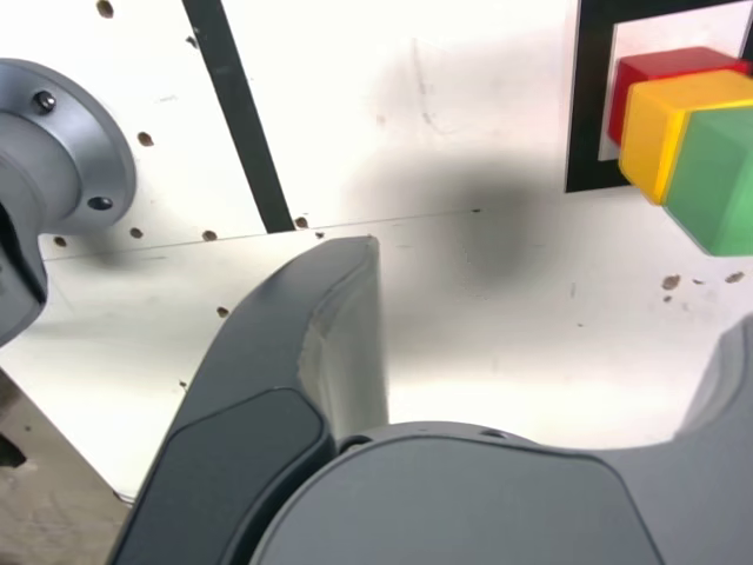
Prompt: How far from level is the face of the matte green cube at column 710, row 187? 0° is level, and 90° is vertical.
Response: 84 degrees

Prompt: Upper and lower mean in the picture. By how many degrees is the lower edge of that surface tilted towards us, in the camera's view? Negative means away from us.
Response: -7

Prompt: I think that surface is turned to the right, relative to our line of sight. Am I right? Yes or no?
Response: No

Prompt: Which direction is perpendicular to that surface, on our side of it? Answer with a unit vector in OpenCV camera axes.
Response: [-0.99, 0.12, 0.03]

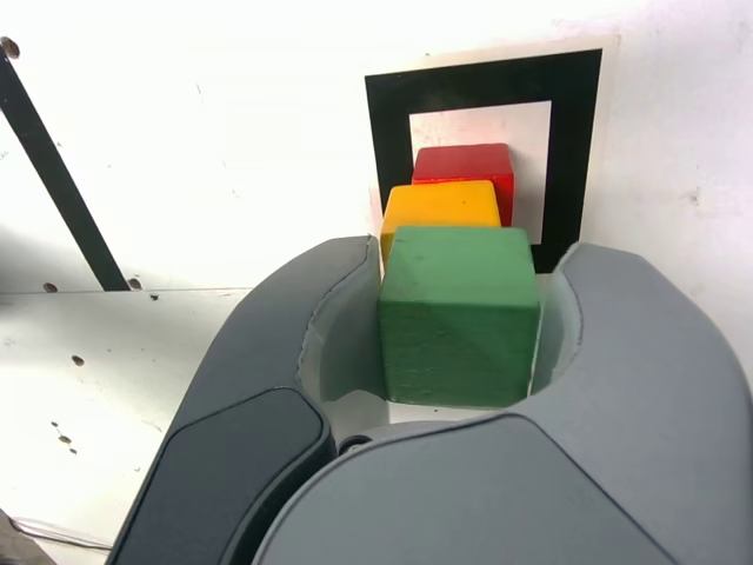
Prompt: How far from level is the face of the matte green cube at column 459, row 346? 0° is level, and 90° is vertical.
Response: 7 degrees

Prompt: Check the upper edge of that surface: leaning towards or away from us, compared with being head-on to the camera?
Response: Towards

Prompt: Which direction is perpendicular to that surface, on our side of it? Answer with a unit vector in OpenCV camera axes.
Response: [-0.20, 0.46, -0.86]

